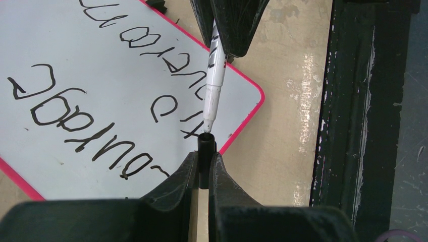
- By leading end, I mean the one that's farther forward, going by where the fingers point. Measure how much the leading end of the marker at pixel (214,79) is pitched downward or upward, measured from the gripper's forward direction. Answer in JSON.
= {"direction": "up", "degrees": 63}
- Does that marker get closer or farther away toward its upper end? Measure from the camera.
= closer
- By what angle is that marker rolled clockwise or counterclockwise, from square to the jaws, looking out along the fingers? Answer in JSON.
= {"direction": "CW", "degrees": 6}
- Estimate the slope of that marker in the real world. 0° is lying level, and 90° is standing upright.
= 25°
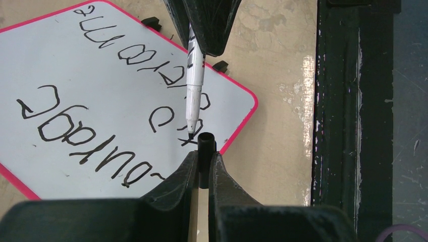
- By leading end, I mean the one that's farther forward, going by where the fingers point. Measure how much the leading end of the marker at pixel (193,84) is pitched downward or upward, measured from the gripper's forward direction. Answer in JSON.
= {"direction": "up", "degrees": 57}
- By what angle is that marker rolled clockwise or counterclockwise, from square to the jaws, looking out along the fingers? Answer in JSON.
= {"direction": "CW", "degrees": 3}
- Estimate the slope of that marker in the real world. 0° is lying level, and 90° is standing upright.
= 22°
